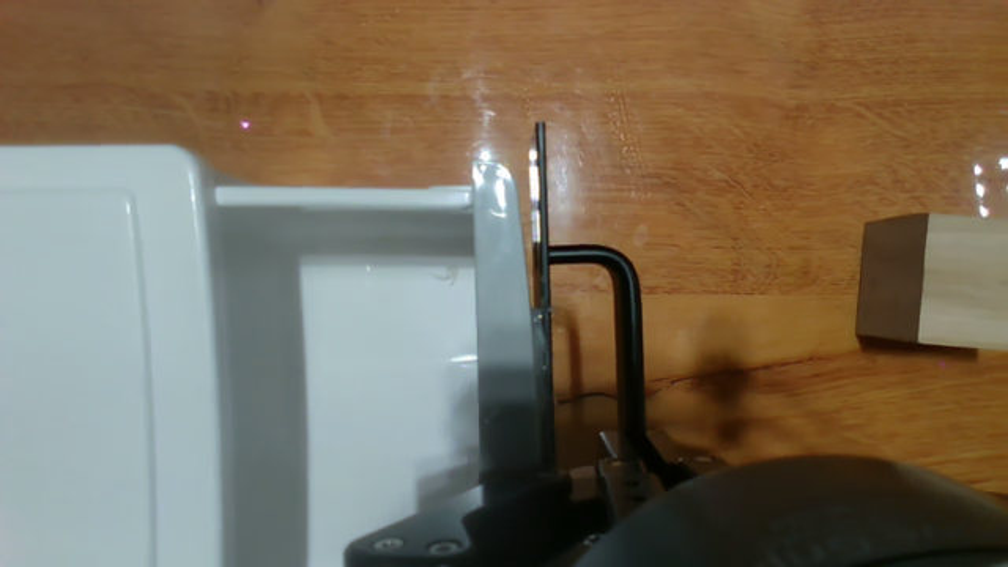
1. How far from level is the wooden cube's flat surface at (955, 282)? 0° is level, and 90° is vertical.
0 deg
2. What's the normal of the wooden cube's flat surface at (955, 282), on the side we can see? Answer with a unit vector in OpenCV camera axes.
[0.00, 0.01, -1.00]
